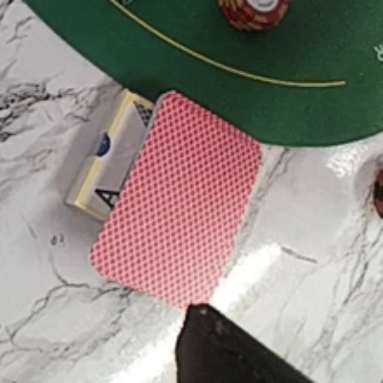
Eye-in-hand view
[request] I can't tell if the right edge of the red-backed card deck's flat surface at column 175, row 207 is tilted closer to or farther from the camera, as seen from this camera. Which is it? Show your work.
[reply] Normal (right, down, forward): x=0.42, y=-0.01, z=-0.91
Result: farther
